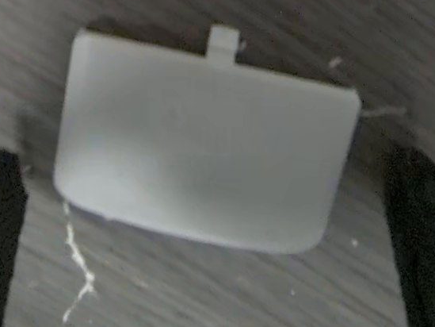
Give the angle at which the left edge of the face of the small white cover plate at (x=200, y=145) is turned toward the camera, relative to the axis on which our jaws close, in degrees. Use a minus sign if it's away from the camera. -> -3
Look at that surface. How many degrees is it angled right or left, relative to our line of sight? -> 4° left
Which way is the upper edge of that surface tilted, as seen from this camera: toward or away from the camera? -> Toward
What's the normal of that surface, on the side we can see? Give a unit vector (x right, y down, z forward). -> (-0.03, 0.67, -0.75)
